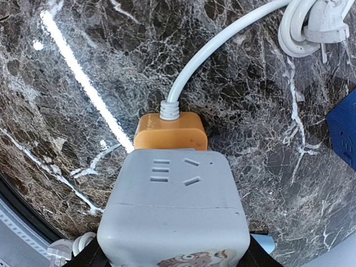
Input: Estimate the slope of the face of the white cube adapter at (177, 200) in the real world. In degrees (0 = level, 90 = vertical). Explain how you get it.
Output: Normal (right, down, forward): [0.02, -0.87, -0.49]
Up: [0.04, 0.43, -0.90]
Result: 87°
